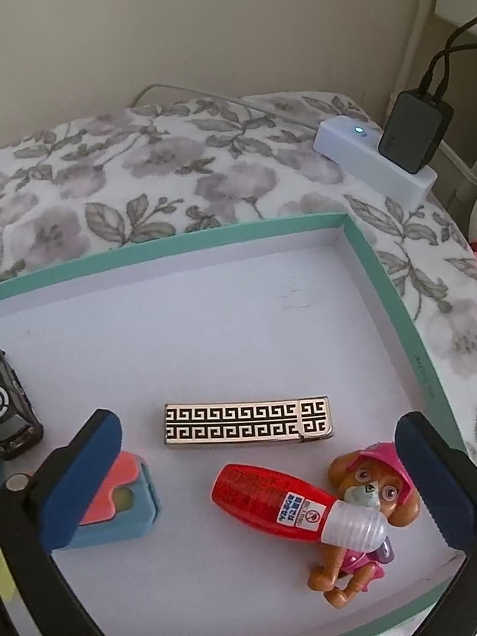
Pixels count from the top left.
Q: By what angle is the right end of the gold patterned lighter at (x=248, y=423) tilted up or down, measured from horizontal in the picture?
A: 3° up
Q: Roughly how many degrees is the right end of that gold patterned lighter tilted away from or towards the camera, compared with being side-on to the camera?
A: 3° away
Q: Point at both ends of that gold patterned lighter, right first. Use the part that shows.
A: (x=332, y=416) and (x=163, y=425)
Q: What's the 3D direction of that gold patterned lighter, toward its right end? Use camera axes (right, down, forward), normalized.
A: (1.00, -0.03, 0.04)
